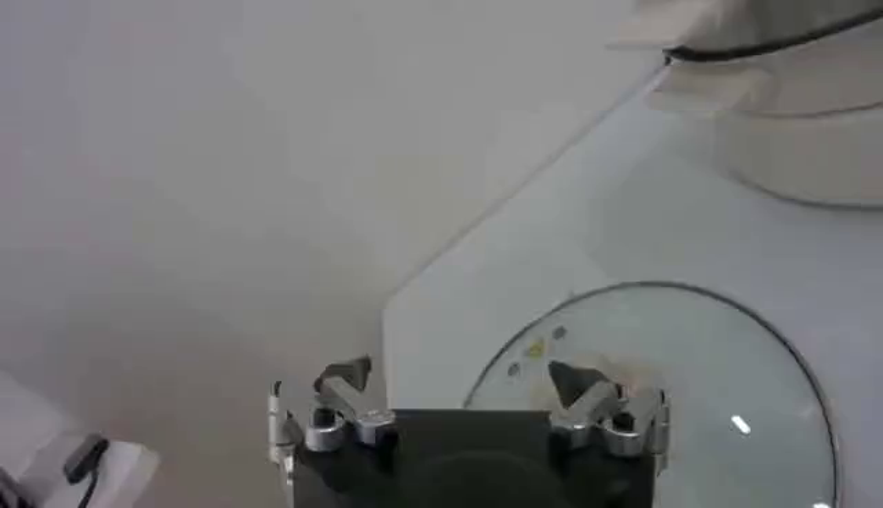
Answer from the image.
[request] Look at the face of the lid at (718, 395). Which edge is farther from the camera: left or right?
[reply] the left edge
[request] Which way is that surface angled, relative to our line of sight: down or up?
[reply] up
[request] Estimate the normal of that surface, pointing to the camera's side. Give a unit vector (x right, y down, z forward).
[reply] x=-0.64, y=-0.64, z=-0.43
